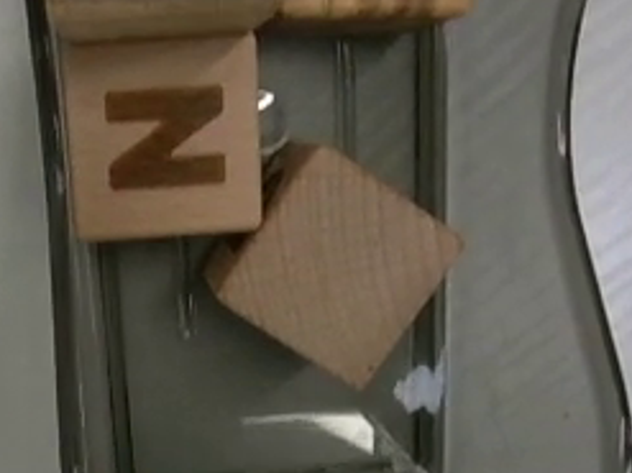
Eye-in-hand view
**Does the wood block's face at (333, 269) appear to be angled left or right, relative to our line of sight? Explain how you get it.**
Normal (right, down, forward): [0.20, 0.12, -0.97]
Result: Right.

